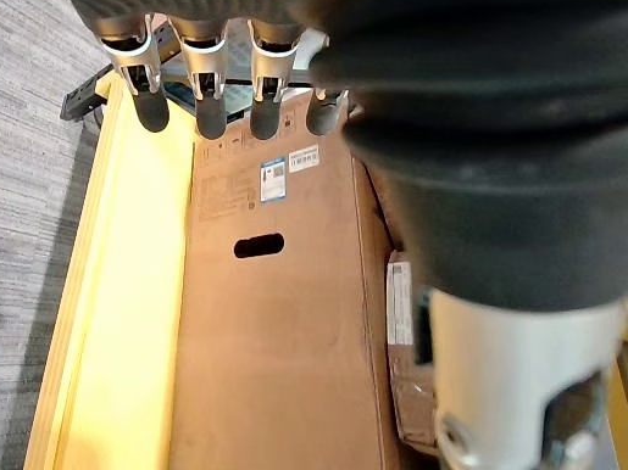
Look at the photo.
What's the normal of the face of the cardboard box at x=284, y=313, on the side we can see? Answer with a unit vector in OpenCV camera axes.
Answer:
x=-0.46, y=-0.23, z=-0.86
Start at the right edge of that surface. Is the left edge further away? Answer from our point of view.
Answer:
Yes
